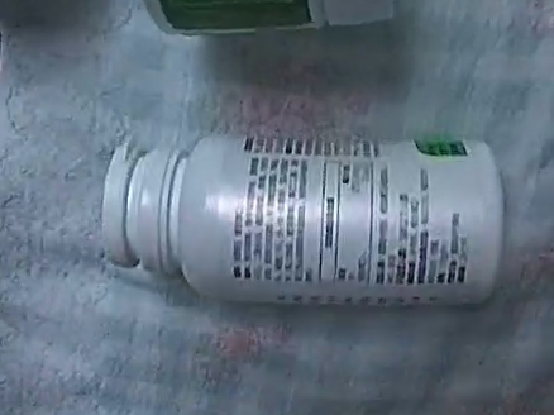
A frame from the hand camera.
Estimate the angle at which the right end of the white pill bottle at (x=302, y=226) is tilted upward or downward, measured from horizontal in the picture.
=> downward by 1°
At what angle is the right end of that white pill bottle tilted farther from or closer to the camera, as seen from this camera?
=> closer to the camera by 6°
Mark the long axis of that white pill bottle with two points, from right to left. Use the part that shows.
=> (x=505, y=218) and (x=100, y=214)
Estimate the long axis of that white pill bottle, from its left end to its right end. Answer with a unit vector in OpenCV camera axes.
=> x=0.99, y=0.01, z=-0.13
